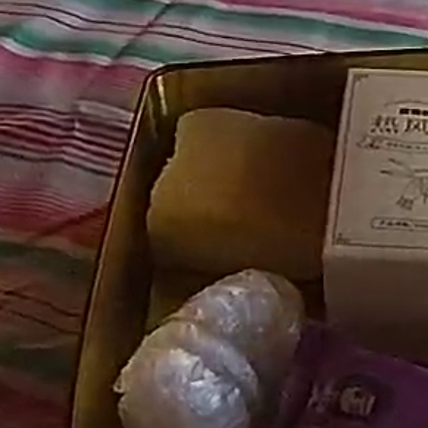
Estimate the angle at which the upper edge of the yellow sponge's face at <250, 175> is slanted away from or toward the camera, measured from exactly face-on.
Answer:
45 degrees away from the camera
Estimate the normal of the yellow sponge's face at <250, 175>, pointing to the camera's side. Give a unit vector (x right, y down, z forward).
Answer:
[-0.13, -0.67, -0.73]
